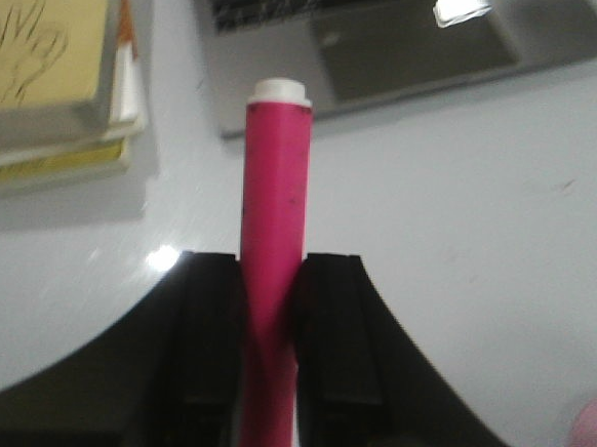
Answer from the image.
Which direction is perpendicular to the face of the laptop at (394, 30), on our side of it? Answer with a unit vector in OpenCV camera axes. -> x=0.03, y=-0.44, z=-0.90
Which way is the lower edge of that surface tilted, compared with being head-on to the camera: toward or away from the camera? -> Toward the camera.
